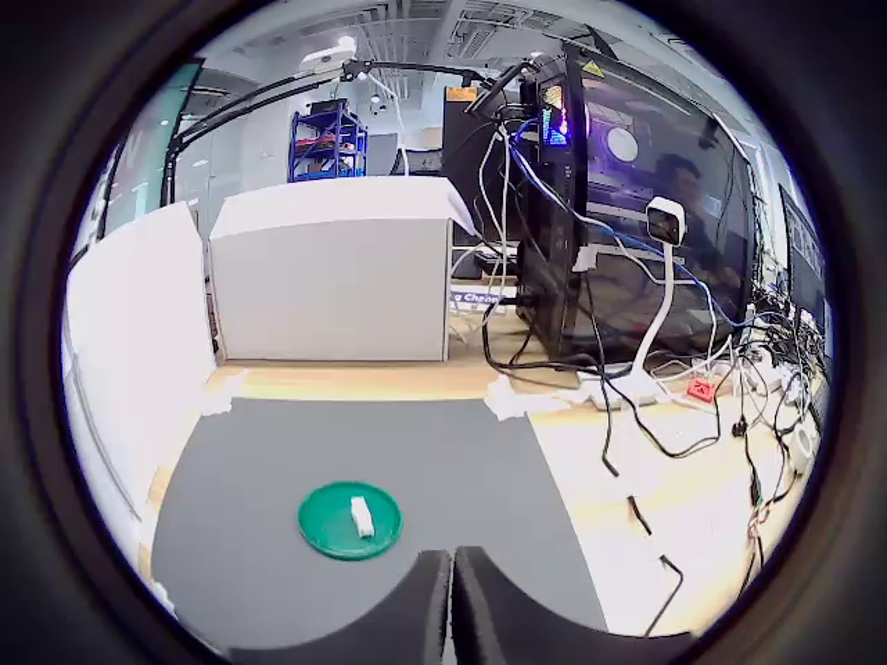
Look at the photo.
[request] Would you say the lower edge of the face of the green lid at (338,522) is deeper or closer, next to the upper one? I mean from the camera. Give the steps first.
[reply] Normal (right, down, forward): x=0.02, y=-0.91, z=-0.42
Result: Closer
